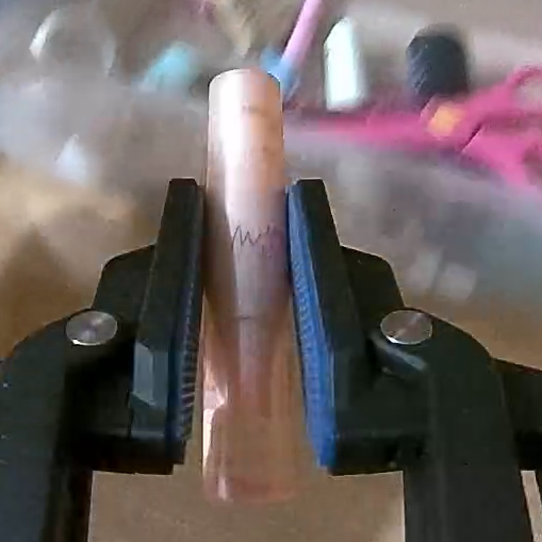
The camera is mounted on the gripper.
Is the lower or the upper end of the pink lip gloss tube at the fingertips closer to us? The lower end.
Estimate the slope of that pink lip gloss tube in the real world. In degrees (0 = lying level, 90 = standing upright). 13°.
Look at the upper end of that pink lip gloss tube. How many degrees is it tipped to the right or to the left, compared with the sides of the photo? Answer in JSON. {"direction": "left", "degrees": 1}
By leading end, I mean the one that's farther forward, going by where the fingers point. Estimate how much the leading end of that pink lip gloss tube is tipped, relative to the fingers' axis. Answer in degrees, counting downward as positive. -38
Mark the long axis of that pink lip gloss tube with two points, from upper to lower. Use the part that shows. (246, 66) and (251, 502)
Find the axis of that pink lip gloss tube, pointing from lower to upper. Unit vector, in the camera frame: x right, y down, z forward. x=-0.03, y=-0.96, z=0.29
